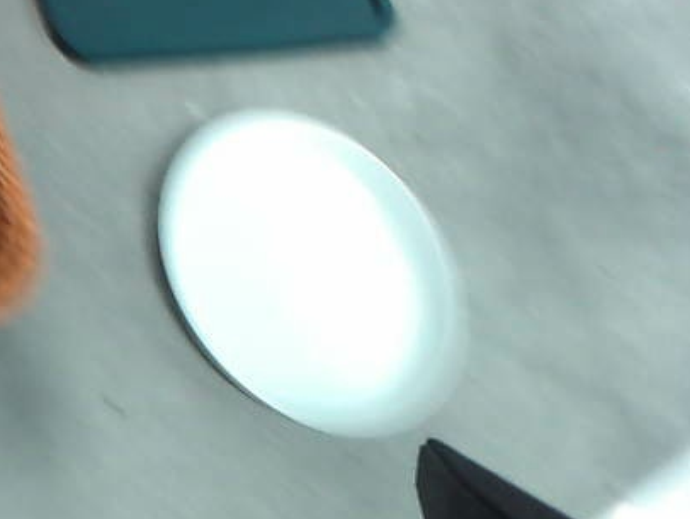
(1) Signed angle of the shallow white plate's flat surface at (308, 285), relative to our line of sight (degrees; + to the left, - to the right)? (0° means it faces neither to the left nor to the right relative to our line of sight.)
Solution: -35
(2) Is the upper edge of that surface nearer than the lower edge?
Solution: nope
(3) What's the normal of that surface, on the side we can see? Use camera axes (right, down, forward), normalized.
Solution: [0.57, -0.38, -0.73]
